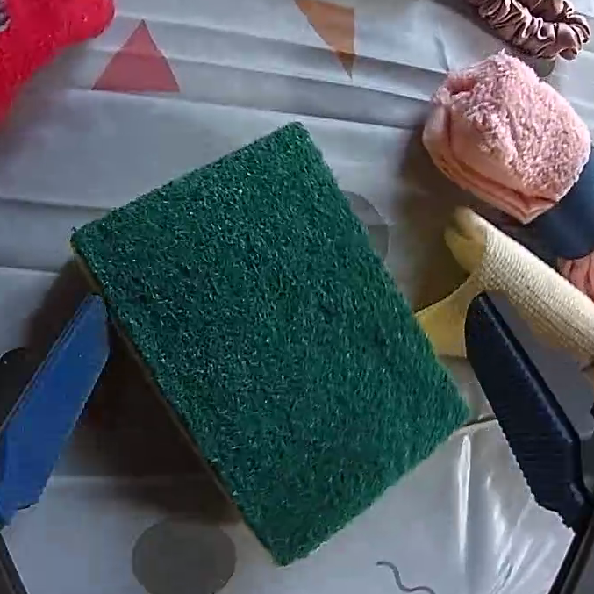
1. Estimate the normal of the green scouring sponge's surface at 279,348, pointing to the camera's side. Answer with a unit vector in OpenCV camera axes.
x=0.29, y=-0.05, z=-0.95
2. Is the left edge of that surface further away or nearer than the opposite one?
nearer
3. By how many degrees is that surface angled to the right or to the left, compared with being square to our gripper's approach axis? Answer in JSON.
{"direction": "right", "degrees": 18}
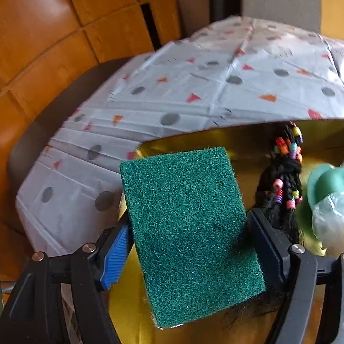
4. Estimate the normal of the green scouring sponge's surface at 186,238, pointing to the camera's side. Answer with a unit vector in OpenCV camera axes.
x=0.02, y=-0.33, z=-0.94
